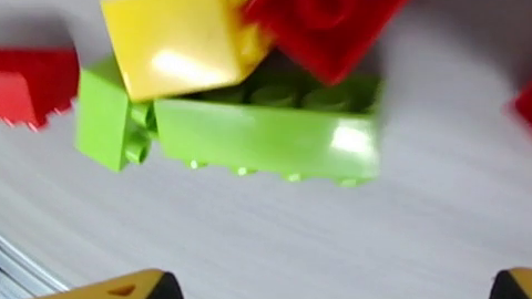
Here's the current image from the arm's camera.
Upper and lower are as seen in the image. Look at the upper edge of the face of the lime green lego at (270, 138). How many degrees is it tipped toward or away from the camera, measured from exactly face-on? Toward by 28 degrees
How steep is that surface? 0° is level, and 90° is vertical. 0 degrees
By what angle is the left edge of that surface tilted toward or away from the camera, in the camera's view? Away by 19 degrees
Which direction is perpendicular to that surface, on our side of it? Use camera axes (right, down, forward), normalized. [-0.30, 0.47, -0.83]
